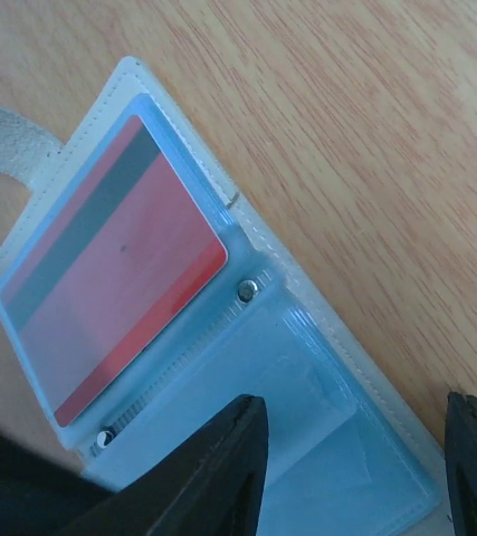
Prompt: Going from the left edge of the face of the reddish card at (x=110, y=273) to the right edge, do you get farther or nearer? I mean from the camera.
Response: nearer

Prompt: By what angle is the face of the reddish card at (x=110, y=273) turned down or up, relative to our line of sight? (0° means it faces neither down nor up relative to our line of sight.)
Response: 0°

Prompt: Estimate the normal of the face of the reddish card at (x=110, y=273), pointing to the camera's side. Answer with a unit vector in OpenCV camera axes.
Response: x=-0.61, y=-0.01, z=-0.79

